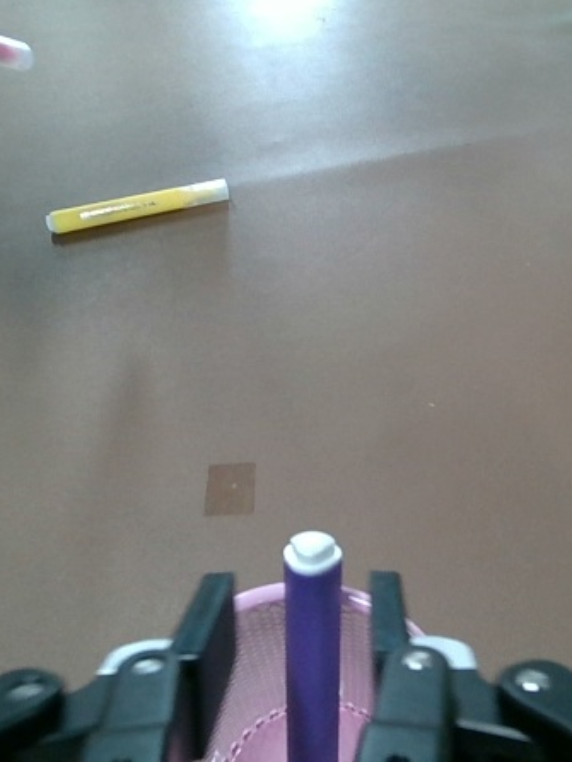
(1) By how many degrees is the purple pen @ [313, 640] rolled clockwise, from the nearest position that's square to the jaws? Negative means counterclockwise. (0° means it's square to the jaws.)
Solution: 2
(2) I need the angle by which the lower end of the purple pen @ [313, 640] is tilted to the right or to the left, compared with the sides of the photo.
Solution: 0 degrees
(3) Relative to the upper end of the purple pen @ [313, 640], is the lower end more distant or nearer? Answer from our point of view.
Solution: more distant
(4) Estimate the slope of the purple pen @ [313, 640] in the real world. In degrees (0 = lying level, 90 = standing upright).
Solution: 53 degrees
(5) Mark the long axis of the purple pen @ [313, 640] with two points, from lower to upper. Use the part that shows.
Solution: [313, 761] and [313, 532]
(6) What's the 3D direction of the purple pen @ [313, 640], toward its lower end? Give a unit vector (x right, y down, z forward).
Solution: (0.00, 0.98, 0.18)
